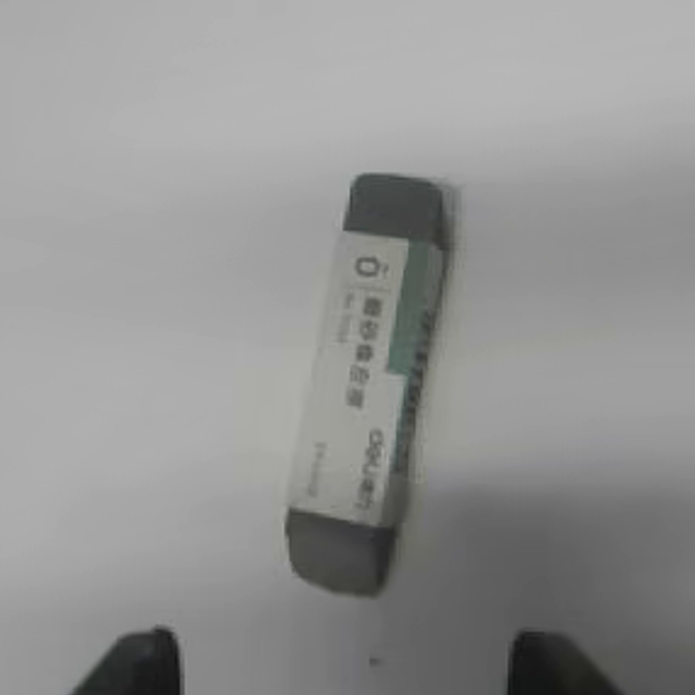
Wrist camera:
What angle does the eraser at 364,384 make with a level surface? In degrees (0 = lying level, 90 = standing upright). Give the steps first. Ends: upper 406,178; lower 323,589
Axis, lower to upper (right, down, forward): [0.20, -0.98, 0.09]
Up: [-0.29, -0.14, -0.95]
Result: 0°.
